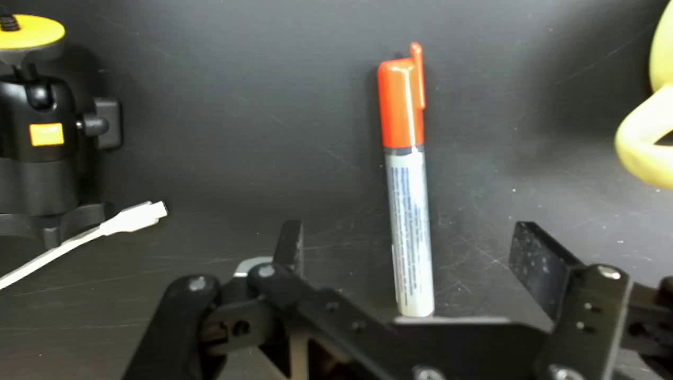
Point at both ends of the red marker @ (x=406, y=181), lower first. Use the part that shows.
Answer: (x=416, y=317) and (x=397, y=45)
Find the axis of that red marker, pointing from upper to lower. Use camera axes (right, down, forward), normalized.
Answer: (0.12, 0.95, 0.28)
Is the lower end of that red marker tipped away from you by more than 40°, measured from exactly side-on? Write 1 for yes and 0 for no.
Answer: 0
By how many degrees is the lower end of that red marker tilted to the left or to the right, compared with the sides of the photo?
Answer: Right by 4°
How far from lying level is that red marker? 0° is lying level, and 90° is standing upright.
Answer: 0°
